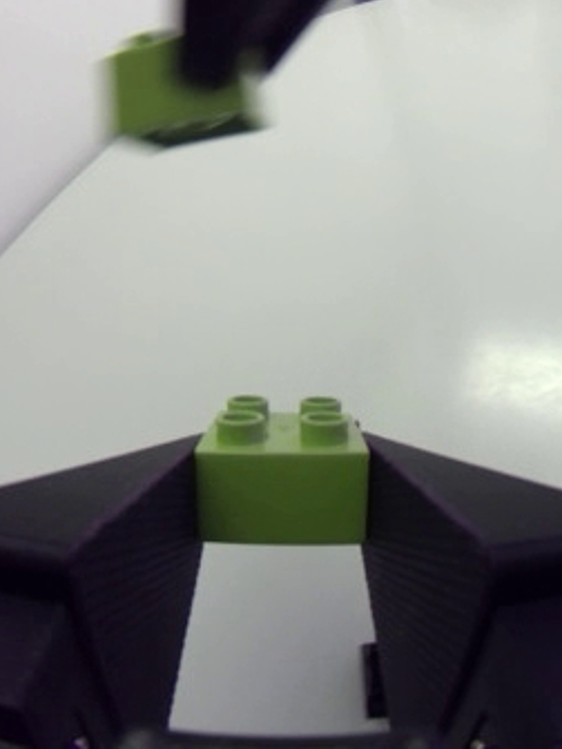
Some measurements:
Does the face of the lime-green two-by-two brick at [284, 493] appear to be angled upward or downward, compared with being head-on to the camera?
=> Downward.
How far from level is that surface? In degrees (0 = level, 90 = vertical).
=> 50 degrees.
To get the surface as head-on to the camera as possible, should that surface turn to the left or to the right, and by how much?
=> Turn it 1 degree to the right.
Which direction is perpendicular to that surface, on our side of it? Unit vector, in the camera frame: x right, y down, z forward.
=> x=-0.02, y=0.19, z=-0.98
